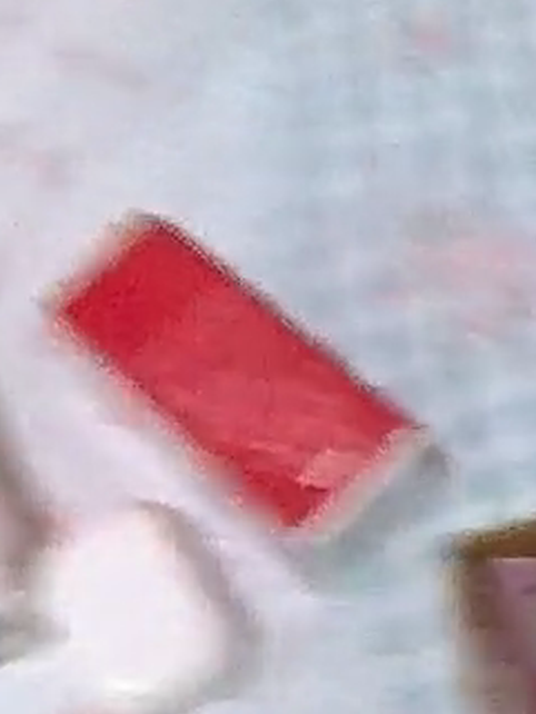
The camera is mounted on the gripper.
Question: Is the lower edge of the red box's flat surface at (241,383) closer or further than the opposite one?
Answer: Closer

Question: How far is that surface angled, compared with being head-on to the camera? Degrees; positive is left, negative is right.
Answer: 10

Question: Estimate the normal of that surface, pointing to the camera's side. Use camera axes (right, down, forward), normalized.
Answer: (-0.13, -0.50, -0.85)

